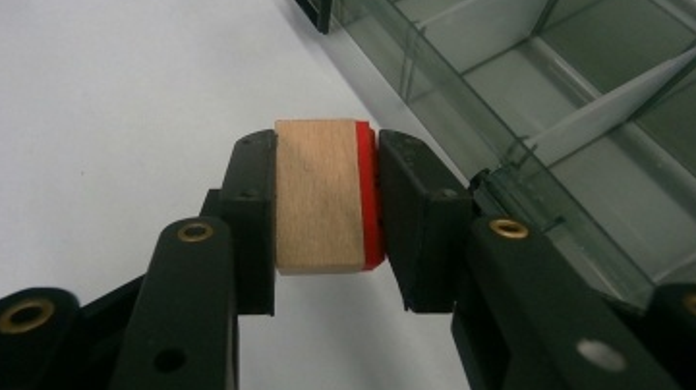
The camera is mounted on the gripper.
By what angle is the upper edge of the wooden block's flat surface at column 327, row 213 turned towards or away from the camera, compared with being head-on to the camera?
away from the camera by 6°
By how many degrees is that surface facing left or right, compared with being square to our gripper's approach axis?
left by 7°
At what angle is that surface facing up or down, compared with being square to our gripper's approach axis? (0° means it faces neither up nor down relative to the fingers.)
up by 29°
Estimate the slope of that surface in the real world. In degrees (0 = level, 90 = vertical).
13°
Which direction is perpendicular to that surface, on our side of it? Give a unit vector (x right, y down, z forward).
(0.02, -0.15, -0.99)
